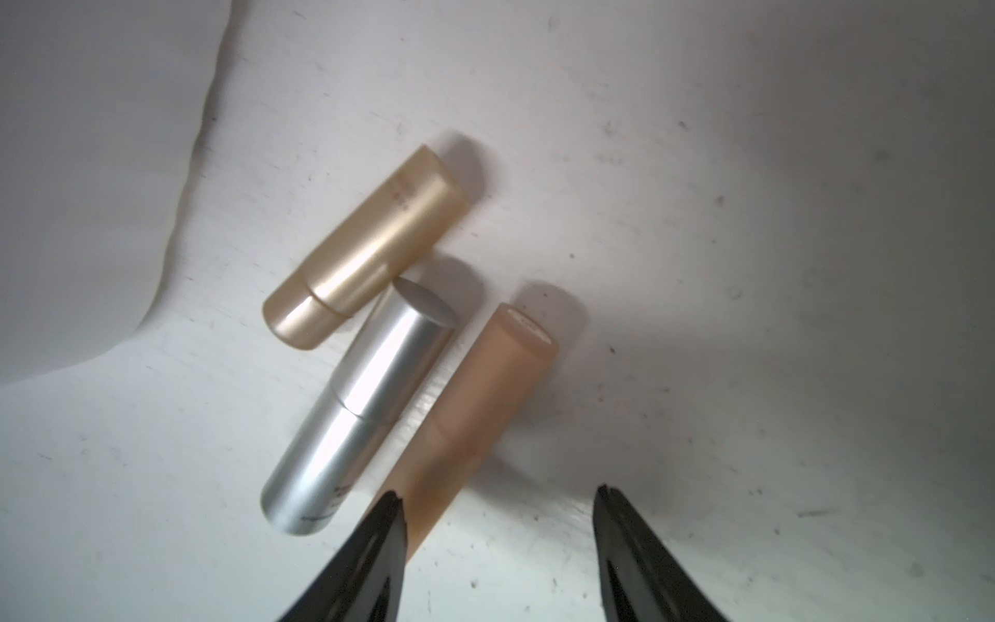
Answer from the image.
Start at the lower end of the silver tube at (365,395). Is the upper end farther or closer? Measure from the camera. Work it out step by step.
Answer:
Ends: upper (431,292); lower (280,529)
Axis, lower to upper (right, down, forward): x=0.58, y=-0.80, z=-0.17
Result: closer
